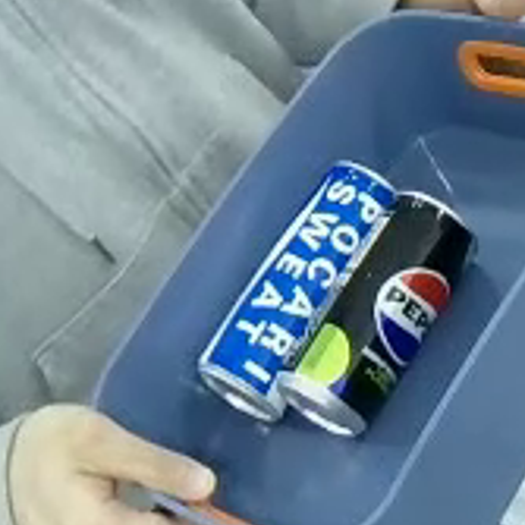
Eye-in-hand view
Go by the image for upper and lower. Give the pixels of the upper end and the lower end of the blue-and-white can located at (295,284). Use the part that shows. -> (371,170) and (224,401)
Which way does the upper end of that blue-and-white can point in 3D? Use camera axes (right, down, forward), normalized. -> [0.52, -0.79, 0.32]
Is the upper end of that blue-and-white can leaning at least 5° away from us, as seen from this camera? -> Yes
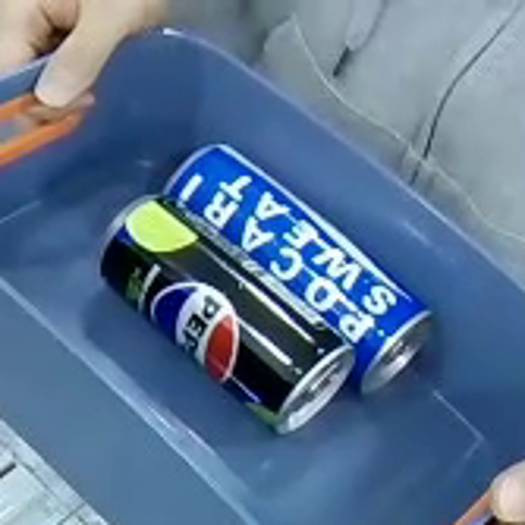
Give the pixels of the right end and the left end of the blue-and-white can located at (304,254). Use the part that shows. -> (420,351) and (183,162)
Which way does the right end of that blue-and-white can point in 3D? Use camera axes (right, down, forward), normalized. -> [0.74, 0.60, -0.32]
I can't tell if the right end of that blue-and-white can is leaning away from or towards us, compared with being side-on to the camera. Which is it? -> Towards
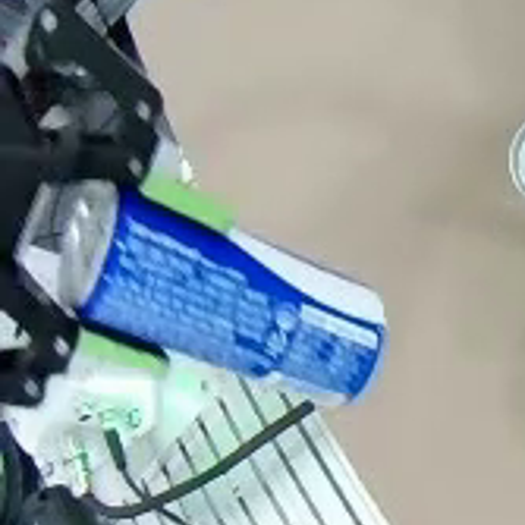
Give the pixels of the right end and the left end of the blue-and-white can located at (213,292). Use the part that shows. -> (381,354) and (49,225)
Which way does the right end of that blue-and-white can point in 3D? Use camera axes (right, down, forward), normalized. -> [0.87, 0.32, 0.38]
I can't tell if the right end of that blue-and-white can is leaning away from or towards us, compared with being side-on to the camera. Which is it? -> Away
